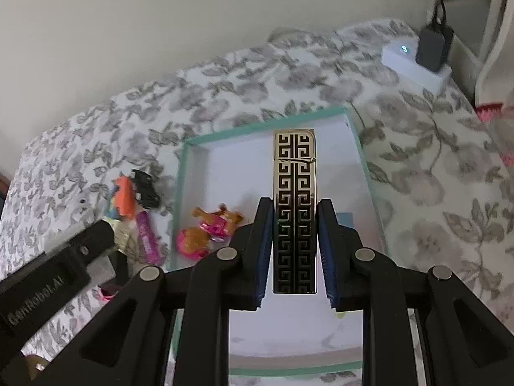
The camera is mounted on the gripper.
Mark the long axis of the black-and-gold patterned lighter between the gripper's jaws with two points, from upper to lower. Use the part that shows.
(297, 129) and (293, 293)
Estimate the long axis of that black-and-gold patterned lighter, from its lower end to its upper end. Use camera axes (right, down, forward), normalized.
[0.06, -0.99, 0.13]
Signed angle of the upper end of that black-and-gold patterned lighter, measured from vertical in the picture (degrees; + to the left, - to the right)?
-1
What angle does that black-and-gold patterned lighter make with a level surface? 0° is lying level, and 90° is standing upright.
15 deg.
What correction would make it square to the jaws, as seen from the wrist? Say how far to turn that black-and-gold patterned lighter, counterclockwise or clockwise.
Turn it CCW by 2 deg.
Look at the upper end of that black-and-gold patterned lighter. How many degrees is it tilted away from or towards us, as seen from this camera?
Away by 4 deg.
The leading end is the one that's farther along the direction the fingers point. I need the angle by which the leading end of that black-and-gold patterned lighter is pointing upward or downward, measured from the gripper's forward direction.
Up by 55 deg.
